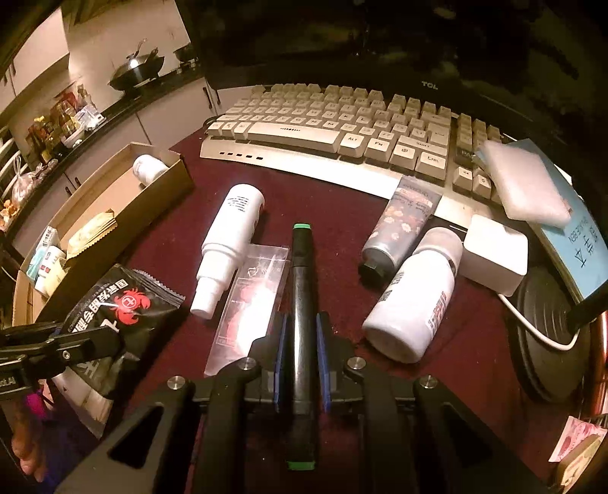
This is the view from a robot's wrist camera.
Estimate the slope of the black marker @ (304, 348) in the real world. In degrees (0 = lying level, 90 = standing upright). 5 deg.
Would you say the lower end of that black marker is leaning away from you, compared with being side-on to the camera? No.
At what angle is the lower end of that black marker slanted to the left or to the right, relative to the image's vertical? 0 deg.
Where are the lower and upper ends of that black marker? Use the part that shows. (304, 470) and (303, 223)
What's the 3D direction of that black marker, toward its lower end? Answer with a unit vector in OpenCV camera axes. x=0.00, y=0.75, z=-0.66
